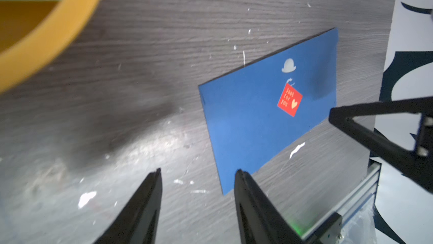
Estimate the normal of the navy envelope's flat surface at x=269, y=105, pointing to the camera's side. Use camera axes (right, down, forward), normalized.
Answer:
(0.58, 0.31, -0.75)
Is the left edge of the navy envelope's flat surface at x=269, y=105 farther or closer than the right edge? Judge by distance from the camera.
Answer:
closer
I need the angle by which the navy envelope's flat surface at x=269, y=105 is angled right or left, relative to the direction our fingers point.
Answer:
right by 30 deg
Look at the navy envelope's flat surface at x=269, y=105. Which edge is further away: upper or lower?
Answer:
the lower edge
